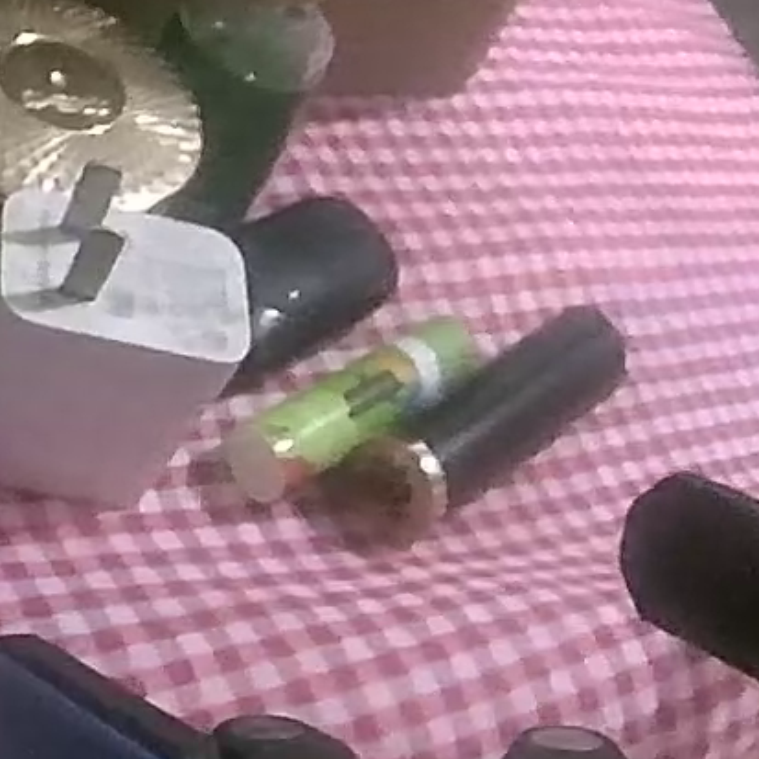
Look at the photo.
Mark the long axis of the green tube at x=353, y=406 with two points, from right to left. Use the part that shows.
x=470, y=332 and x=233, y=476

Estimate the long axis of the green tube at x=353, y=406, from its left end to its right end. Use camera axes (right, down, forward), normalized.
[0.65, -0.36, 0.66]

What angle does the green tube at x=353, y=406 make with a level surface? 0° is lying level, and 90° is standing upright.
4 degrees

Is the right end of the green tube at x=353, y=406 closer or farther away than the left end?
farther away

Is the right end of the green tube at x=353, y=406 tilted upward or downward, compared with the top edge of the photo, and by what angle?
31 degrees upward

